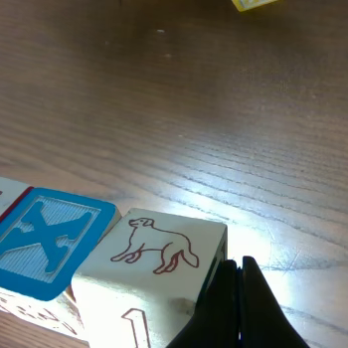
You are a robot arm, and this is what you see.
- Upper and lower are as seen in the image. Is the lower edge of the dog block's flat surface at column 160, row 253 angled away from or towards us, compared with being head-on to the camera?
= towards
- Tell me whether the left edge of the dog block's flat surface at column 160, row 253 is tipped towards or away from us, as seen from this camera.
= away
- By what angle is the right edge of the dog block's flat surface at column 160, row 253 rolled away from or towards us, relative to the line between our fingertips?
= towards by 1°
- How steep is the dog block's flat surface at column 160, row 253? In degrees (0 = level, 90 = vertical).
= 68°
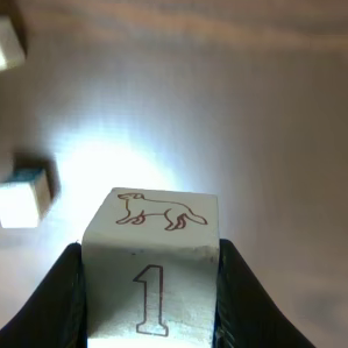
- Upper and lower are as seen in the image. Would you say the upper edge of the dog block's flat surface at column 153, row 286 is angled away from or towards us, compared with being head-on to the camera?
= towards
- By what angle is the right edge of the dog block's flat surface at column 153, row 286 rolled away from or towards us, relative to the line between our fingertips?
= towards by 7°
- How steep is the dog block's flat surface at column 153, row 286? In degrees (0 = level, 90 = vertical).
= 5°
